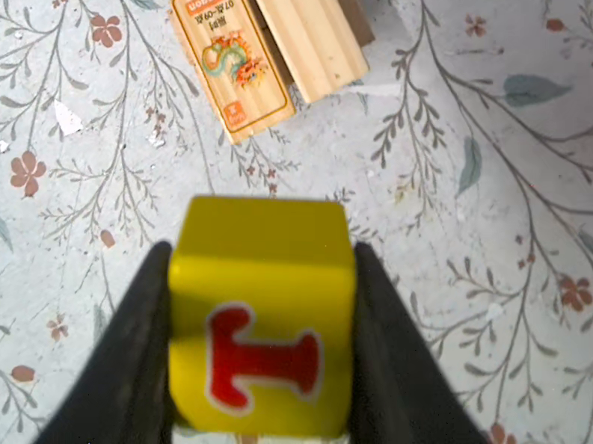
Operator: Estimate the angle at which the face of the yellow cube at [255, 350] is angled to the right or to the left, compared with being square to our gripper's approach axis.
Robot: 3° to the left.
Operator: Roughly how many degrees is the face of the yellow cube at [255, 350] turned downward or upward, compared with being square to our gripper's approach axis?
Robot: 22° upward.
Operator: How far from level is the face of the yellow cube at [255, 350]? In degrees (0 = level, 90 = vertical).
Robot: 7°.
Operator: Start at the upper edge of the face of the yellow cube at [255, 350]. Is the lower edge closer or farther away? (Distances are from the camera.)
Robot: Farther away.
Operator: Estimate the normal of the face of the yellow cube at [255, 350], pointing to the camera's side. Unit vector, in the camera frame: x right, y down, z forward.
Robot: [0.01, 0.47, -0.88]
